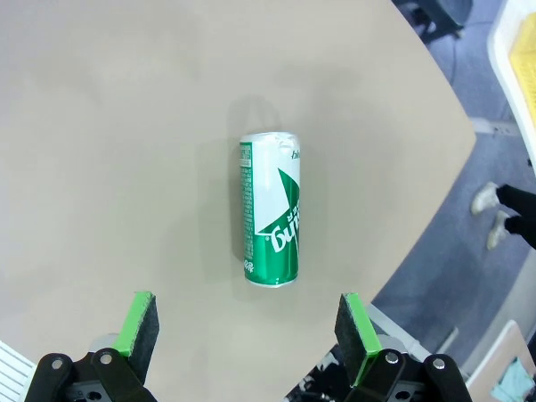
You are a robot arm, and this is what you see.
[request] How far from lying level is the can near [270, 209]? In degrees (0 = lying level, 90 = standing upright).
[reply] 2°
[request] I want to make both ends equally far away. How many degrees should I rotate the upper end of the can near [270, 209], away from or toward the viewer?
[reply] turn it 12° away from the viewer
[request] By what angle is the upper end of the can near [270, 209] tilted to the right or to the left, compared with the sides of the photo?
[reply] 3° to the left
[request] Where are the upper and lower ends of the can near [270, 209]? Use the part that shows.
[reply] [266, 132] and [275, 287]
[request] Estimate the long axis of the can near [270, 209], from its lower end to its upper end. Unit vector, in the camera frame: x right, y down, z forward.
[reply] [-0.06, -0.98, -0.18]
